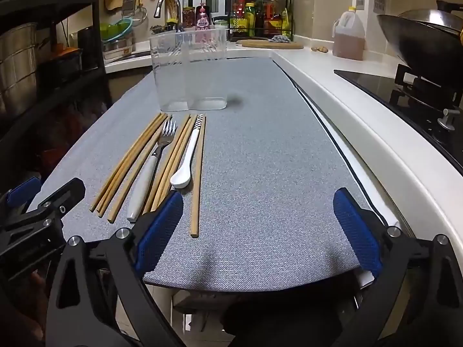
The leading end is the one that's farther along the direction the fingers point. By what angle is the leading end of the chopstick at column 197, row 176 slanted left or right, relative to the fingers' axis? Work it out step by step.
Ends: upper column 204, row 115; lower column 194, row 237
Axis, lower to upper (right, down, forward): x=-0.07, y=-0.68, z=0.73
Fingers: x=0.12, y=-0.42, z=0.90
Result: Left by 10 degrees.
